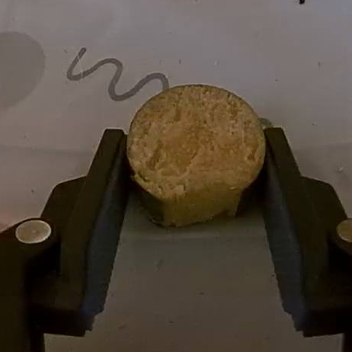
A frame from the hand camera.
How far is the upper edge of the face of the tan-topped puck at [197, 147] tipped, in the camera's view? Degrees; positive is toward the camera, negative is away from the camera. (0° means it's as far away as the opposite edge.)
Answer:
-23
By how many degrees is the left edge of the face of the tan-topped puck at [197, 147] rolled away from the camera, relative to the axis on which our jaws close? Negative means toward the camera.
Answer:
2
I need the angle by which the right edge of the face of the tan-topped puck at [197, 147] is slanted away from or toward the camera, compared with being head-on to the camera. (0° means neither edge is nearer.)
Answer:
Toward the camera by 1 deg.
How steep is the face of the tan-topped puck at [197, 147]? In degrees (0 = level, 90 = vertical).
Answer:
4 deg.
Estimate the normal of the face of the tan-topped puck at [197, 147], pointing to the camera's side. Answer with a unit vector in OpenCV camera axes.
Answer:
x=-0.06, y=-0.33, z=-0.94
